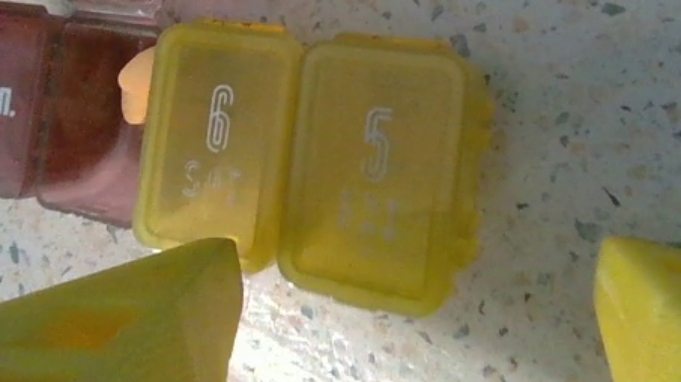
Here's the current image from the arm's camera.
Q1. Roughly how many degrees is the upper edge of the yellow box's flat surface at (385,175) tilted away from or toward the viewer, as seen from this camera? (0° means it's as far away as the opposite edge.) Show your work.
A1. Normal (right, down, forward): x=-0.41, y=0.13, z=-0.90
Result: Toward by 6 degrees.

